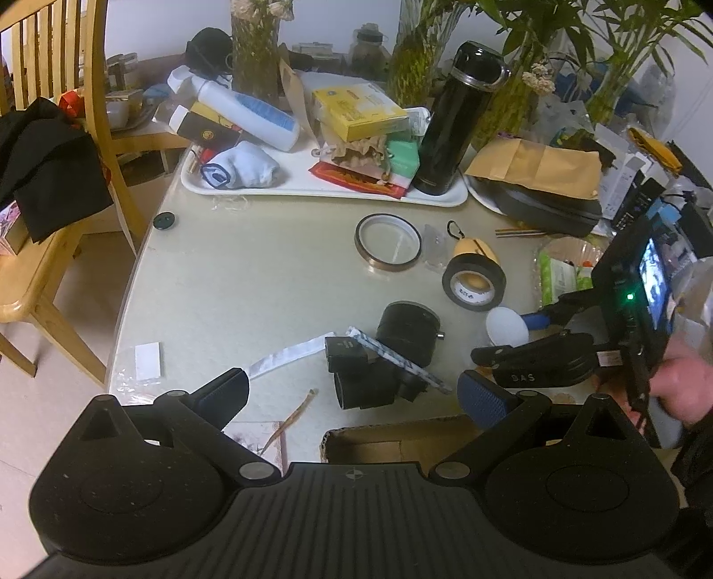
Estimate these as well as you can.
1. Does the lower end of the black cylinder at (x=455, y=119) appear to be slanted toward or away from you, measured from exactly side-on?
Away from me.
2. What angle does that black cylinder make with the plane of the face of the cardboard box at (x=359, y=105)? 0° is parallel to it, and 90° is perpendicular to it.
85°.
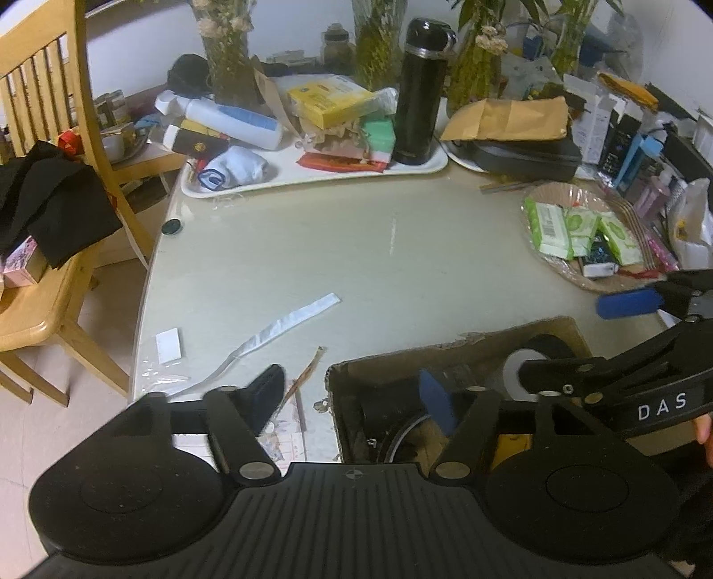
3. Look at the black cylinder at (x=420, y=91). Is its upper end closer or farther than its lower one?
Closer.
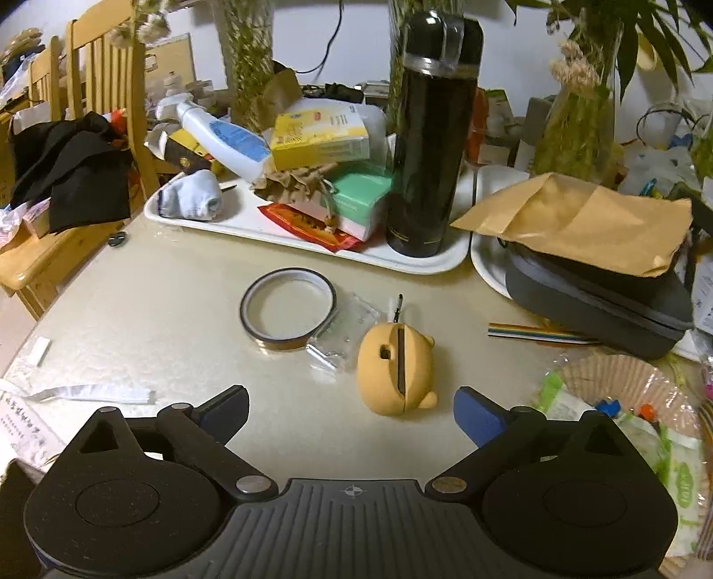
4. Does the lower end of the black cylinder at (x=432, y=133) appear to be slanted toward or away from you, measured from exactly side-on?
Away from me.
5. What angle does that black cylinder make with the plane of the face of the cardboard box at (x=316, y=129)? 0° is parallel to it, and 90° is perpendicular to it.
86°.
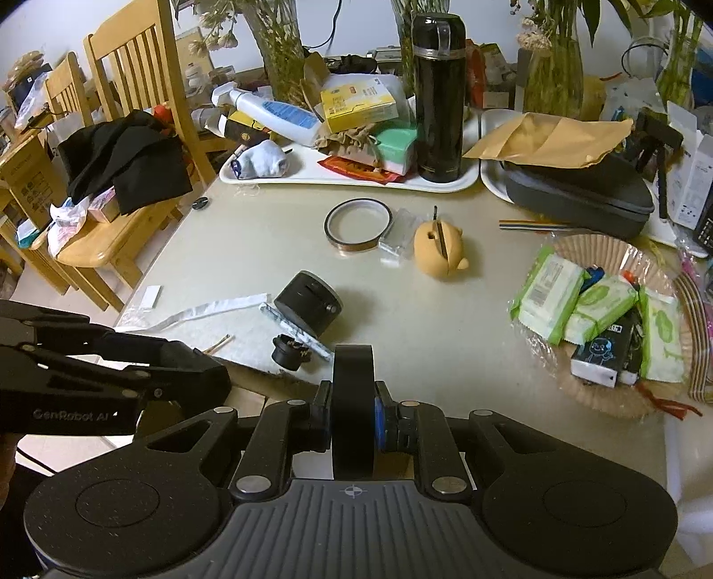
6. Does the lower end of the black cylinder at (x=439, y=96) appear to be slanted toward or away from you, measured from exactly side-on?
Away from me.
